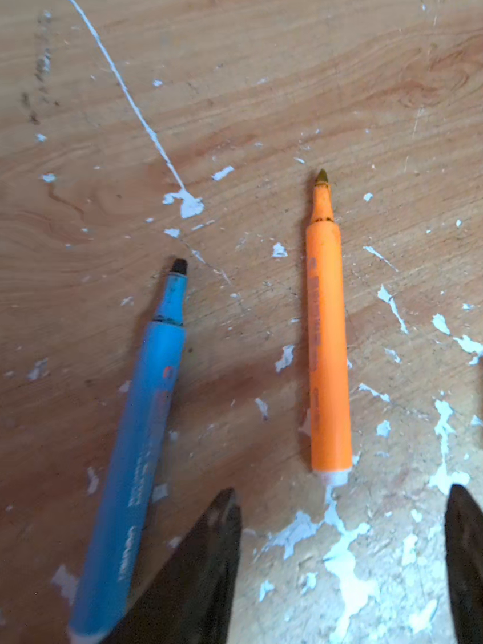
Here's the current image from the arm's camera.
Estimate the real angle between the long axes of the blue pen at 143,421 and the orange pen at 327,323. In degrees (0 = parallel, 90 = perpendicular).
10°.
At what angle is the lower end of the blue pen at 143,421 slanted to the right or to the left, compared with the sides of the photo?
14° to the left.
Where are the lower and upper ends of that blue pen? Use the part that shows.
89,643 and 183,259
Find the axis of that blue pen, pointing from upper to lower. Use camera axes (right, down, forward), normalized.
(-0.19, 0.97, -0.15)
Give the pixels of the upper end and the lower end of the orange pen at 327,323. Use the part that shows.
322,170 and 332,487
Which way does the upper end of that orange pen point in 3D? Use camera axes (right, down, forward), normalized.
(0.01, -0.98, 0.17)
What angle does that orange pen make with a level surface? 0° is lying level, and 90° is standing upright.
0°.
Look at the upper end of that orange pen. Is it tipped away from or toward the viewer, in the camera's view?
Away from the viewer.
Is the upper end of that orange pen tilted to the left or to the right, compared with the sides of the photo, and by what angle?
2° to the left.
